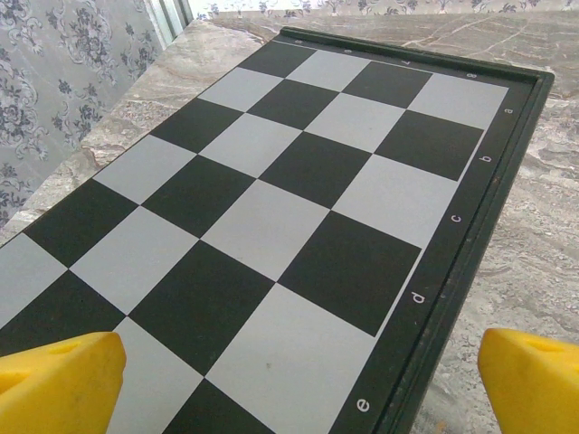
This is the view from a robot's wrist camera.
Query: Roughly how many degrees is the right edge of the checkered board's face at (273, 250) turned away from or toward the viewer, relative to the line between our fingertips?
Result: toward by 6°
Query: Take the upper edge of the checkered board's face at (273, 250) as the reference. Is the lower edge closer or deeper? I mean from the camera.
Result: closer
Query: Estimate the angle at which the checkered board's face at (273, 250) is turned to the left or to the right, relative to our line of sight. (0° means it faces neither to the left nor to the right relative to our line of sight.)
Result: left by 11°
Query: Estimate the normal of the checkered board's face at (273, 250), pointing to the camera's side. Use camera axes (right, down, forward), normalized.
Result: (-0.13, -0.63, -0.77)
